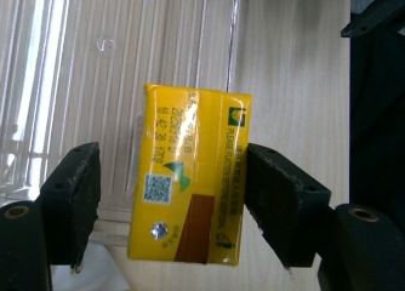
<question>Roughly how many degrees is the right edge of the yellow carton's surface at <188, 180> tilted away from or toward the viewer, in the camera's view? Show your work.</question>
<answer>Normal (right, down, forward): (0.27, -0.05, -0.96)
Result: 13 degrees away</answer>
